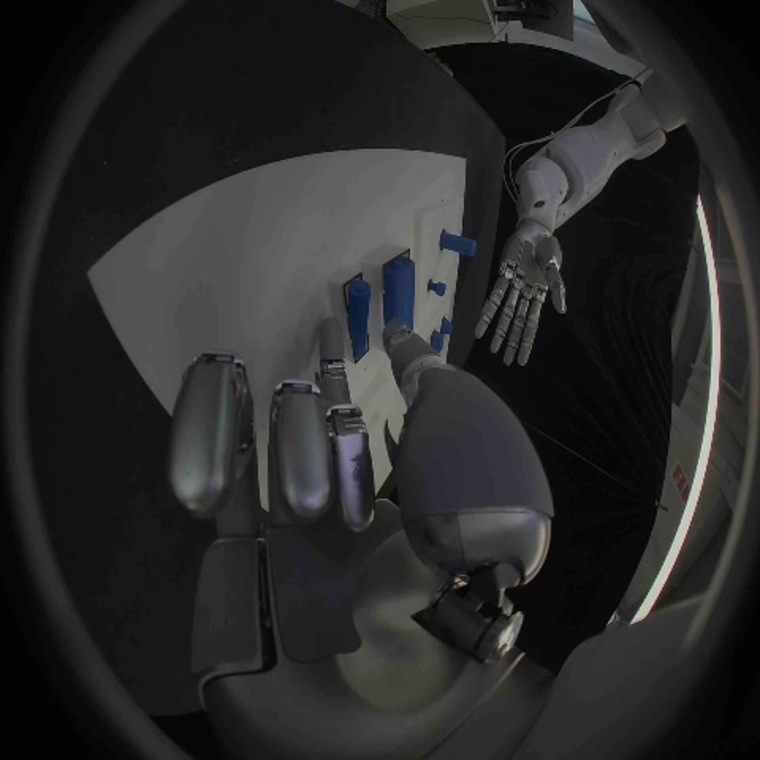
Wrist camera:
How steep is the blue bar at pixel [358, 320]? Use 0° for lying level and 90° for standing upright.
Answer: 10°.
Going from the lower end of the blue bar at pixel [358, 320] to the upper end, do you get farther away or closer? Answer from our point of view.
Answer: Closer.
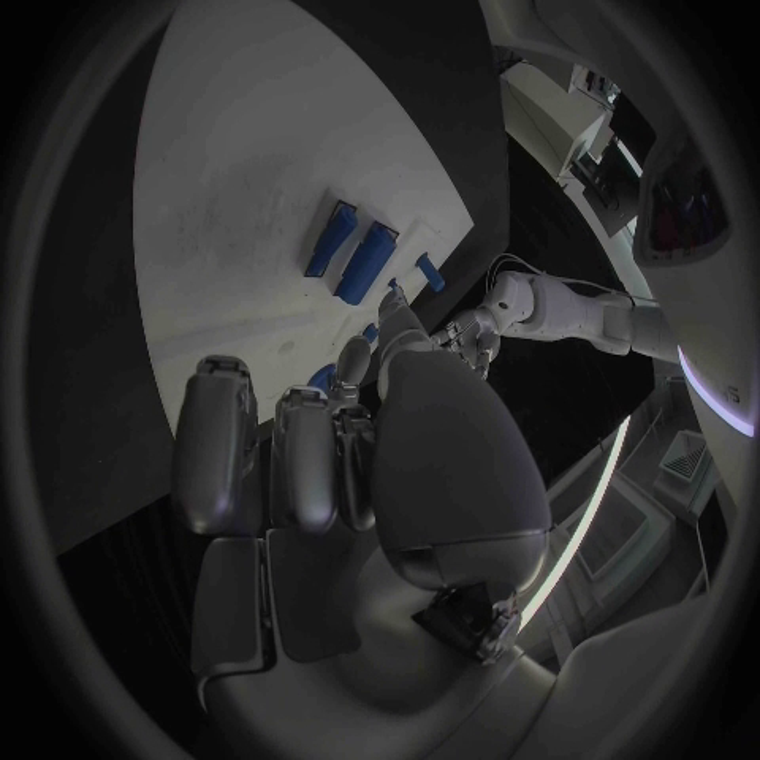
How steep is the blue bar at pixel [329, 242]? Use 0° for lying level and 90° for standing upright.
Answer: 11°.
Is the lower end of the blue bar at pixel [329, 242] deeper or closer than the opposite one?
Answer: Deeper.
